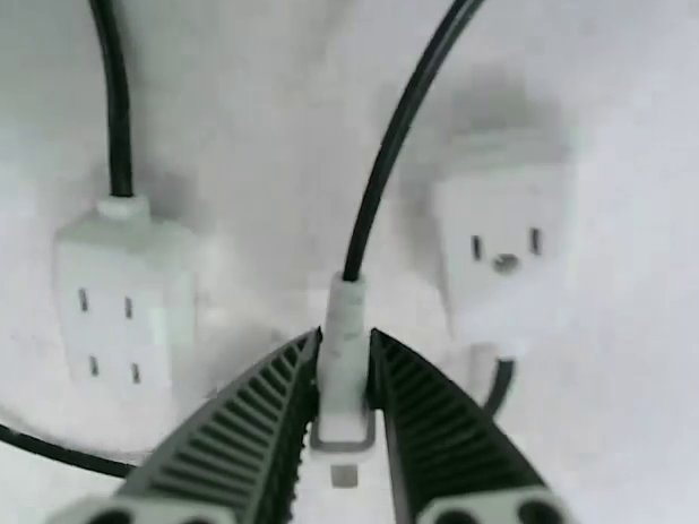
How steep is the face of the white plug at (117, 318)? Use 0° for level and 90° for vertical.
4 degrees

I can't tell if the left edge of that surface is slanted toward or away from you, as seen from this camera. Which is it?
Away

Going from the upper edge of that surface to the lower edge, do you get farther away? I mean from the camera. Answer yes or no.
Yes

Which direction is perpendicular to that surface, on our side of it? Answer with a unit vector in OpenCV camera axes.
[-0.17, 0.43, -0.89]

